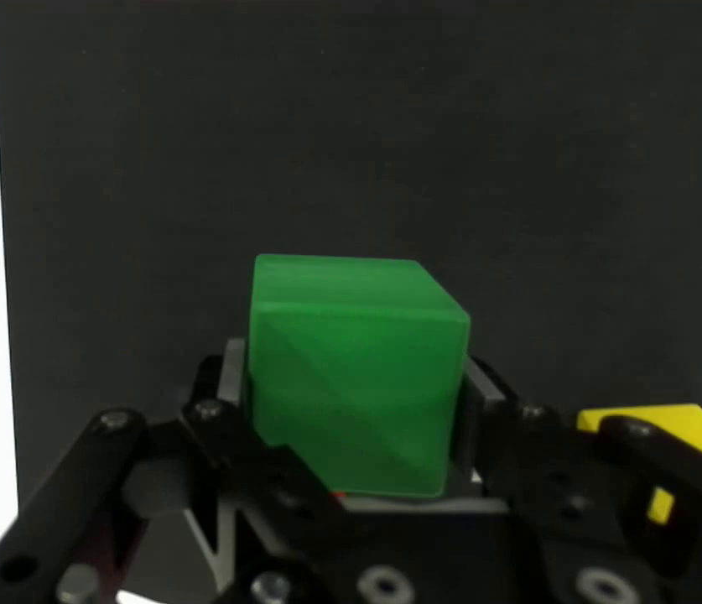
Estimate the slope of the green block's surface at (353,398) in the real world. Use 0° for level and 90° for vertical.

11°

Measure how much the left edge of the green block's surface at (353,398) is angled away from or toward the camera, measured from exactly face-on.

toward by 4°

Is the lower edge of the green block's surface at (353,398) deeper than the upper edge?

yes

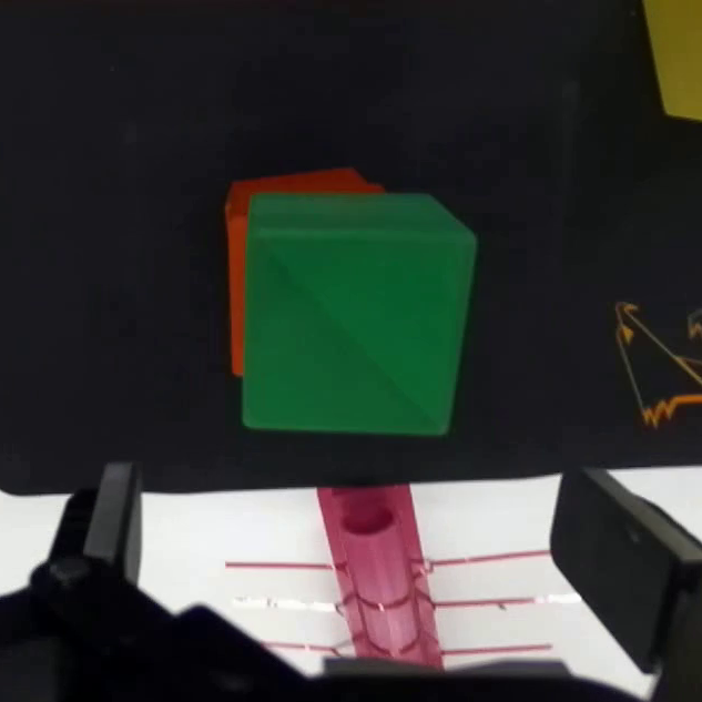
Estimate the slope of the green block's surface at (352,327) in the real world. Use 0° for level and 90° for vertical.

5°

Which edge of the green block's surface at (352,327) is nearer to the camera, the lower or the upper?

upper

